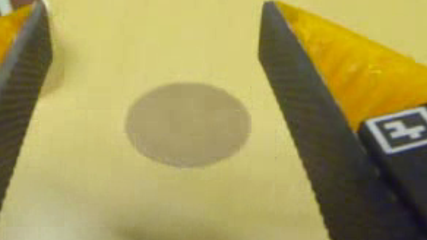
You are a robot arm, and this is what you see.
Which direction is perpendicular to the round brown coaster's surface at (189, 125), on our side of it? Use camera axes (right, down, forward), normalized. x=0.11, y=-0.44, z=-0.89
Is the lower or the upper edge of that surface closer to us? lower
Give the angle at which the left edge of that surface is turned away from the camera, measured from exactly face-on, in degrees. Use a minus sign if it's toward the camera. -5
